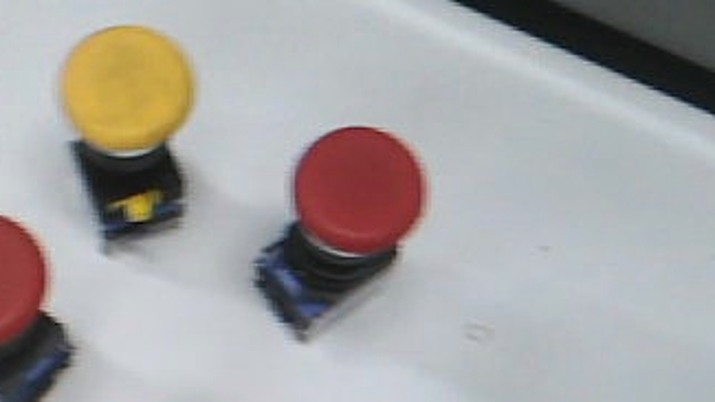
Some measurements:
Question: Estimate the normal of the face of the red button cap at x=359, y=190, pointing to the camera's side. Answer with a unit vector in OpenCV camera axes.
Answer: (0.16, -0.43, -0.89)

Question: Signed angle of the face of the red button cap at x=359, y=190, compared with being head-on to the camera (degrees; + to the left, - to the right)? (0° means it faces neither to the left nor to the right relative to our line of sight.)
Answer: -10

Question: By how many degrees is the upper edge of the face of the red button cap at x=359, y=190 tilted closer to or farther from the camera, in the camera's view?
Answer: 27° farther

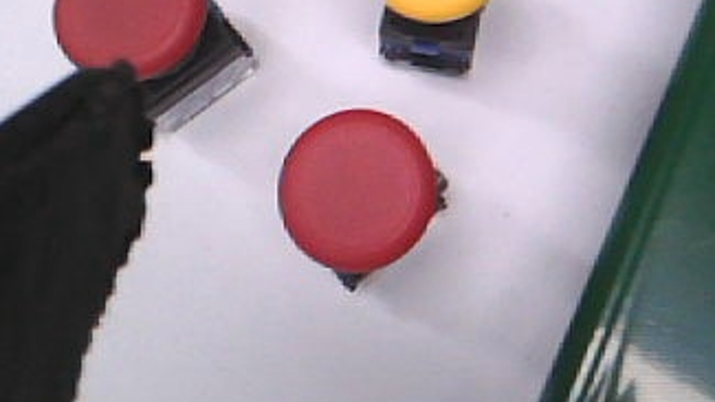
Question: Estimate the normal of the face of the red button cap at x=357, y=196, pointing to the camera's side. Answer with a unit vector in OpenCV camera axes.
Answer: (-0.01, -0.14, -0.99)

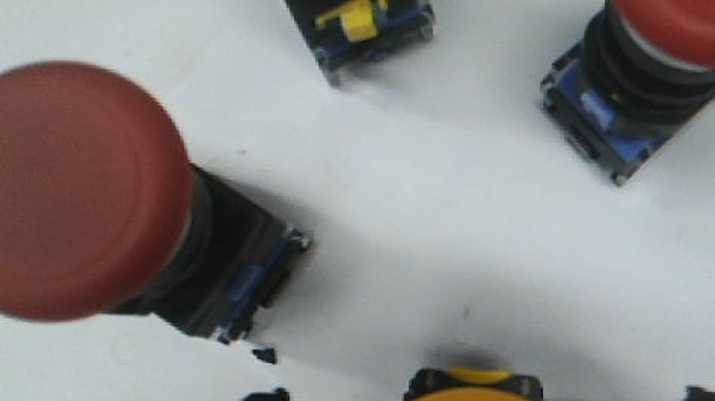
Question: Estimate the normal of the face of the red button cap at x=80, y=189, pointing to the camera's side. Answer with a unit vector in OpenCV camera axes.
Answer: (-0.17, -0.23, -0.96)

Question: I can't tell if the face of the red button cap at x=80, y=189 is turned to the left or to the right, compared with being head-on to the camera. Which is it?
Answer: left

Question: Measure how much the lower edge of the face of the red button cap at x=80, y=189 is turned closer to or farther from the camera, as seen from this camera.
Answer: 15° closer

